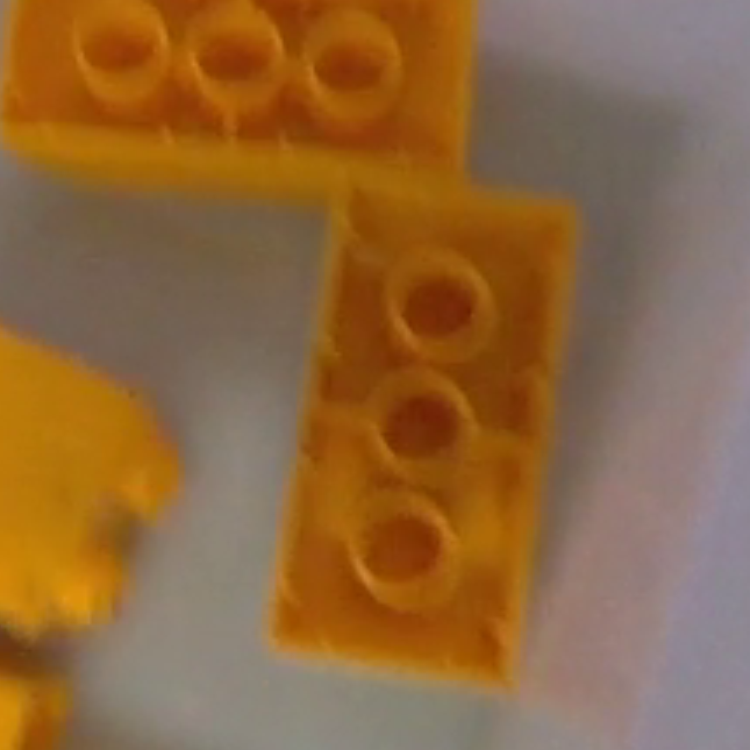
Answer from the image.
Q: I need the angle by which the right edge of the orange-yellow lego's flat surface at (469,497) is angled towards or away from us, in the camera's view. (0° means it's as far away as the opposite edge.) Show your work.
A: Normal (right, down, forward): [0.02, -0.16, -0.99]
Result: away by 5 deg
